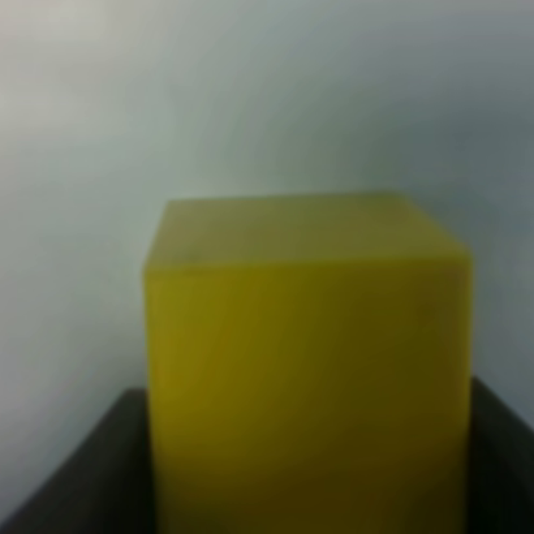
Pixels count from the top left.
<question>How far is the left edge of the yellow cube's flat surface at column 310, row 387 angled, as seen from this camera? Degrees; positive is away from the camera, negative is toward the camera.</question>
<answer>-8</answer>
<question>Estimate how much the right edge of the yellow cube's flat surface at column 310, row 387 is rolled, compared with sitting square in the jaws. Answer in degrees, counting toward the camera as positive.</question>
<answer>-3</answer>
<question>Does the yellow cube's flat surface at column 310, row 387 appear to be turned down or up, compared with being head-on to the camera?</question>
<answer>Down</answer>
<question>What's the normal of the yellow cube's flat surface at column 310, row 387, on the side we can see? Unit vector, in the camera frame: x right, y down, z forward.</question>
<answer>x=0.08, y=0.17, z=-0.98</answer>
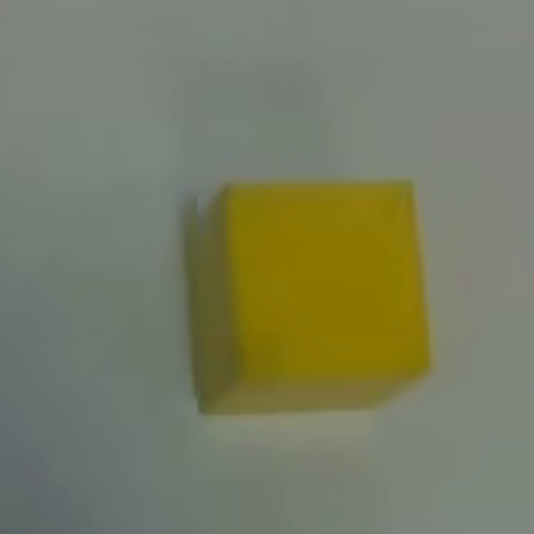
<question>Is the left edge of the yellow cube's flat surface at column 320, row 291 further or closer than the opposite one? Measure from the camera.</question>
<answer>Closer</answer>
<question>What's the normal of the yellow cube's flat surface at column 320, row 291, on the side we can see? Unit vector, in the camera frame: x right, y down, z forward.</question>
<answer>x=0.25, y=-0.26, z=-0.93</answer>
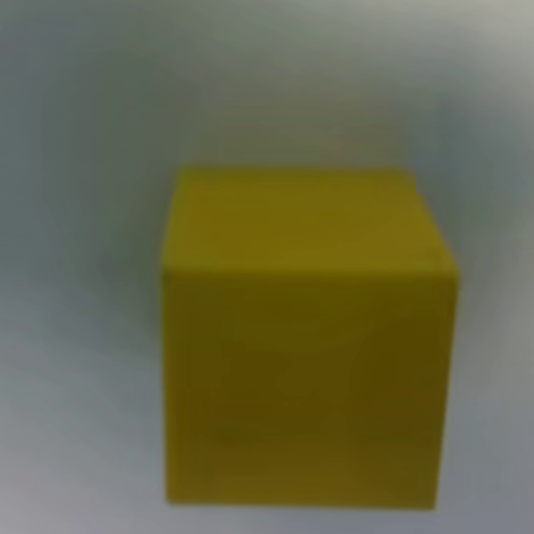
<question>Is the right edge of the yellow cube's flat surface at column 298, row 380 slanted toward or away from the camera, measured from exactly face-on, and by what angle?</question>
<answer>Away by 6°</answer>
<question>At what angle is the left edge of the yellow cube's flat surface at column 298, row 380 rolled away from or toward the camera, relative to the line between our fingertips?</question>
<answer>Toward by 1°</answer>
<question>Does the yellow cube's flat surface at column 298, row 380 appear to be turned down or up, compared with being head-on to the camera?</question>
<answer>Down</answer>
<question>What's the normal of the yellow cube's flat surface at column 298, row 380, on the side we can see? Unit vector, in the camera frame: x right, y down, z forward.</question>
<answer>x=0.06, y=0.41, z=-0.91</answer>
